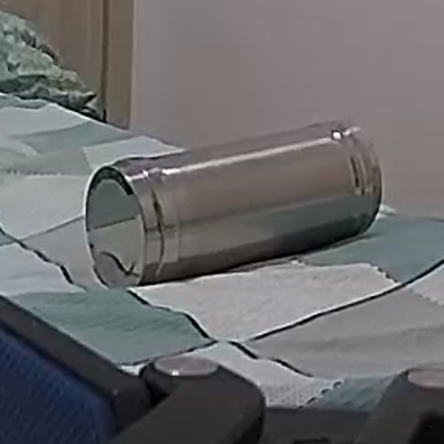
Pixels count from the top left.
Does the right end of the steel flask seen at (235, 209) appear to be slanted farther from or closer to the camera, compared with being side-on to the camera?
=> farther from the camera
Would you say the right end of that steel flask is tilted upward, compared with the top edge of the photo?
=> yes
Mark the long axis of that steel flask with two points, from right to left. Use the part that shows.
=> (382, 177) and (86, 237)
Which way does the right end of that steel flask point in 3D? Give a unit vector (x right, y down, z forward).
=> (0.84, -0.14, 0.53)
